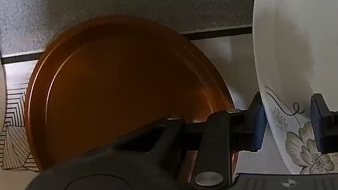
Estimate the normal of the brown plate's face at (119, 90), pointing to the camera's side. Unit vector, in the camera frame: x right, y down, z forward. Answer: (-0.01, 0.22, -0.98)
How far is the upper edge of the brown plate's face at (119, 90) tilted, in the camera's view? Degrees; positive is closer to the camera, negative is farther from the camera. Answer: 12
